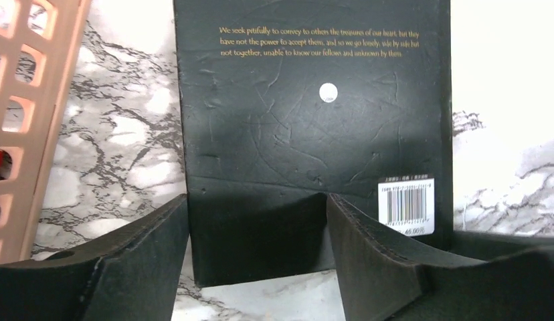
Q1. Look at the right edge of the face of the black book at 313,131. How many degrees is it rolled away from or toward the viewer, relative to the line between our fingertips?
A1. Away by 10°

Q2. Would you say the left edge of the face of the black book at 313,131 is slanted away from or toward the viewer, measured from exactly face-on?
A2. Toward

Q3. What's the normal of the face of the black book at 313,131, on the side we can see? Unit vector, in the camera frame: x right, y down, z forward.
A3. (0.19, 0.02, -0.98)

